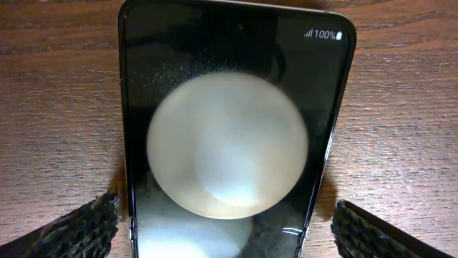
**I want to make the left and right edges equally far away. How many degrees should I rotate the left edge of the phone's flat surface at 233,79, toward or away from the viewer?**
Turn it away from the viewer by 3°.

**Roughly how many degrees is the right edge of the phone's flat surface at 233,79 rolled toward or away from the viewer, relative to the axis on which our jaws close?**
Away from the viewer by 2°.

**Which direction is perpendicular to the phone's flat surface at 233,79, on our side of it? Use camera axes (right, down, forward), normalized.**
x=0.03, y=0.23, z=-0.97

